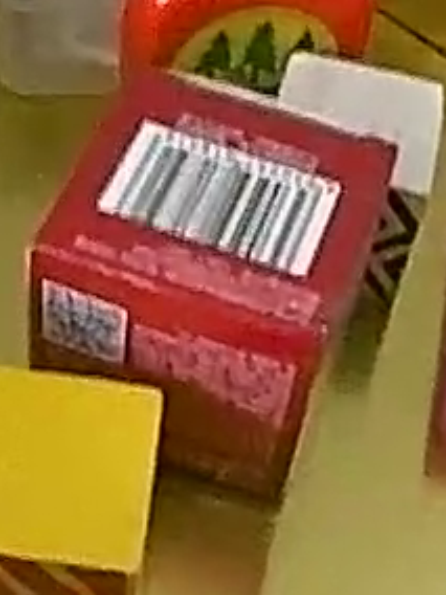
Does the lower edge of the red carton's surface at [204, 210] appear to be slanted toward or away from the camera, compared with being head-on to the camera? toward
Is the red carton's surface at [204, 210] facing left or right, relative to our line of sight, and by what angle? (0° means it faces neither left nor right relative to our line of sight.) 8 deg right
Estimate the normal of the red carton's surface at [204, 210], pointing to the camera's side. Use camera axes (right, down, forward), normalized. (0.12, -0.58, -0.81)
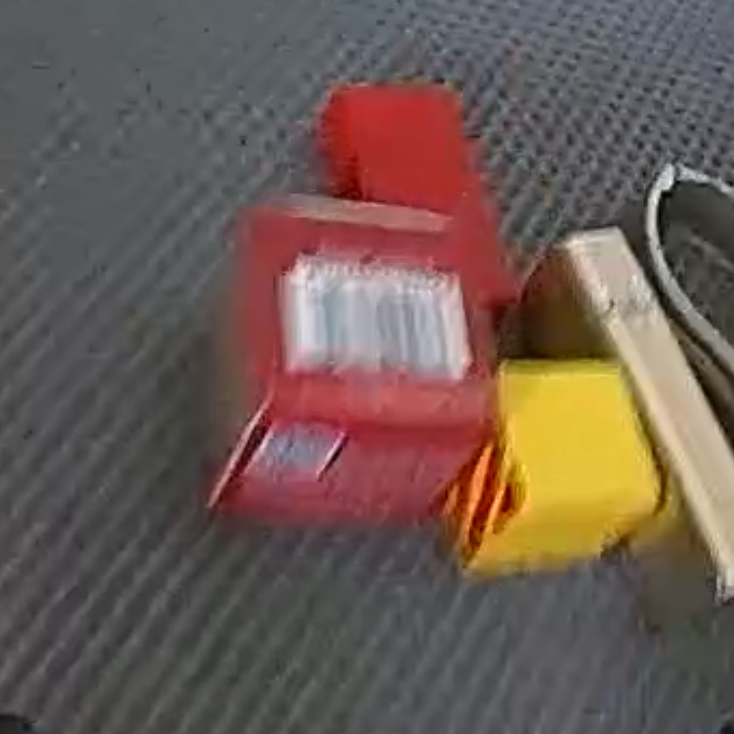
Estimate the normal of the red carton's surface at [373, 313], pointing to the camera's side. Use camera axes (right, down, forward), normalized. (0.32, -0.53, -0.79)
